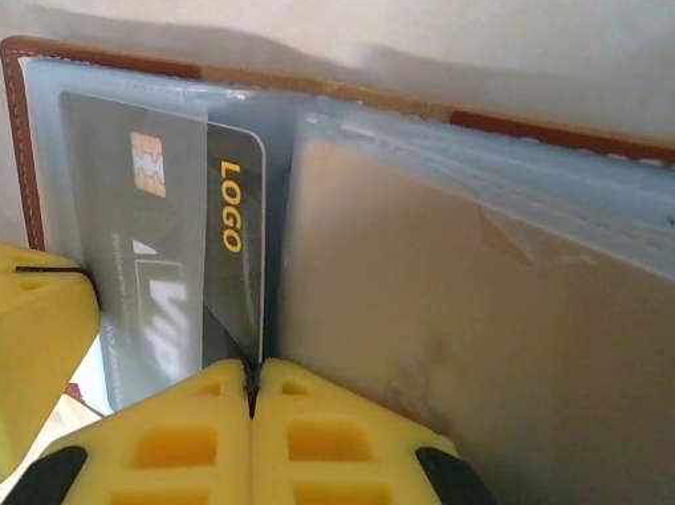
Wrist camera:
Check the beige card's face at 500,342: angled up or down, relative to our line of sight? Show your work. Normal (right, down, forward): [-0.51, 0.31, -0.80]
Result: down
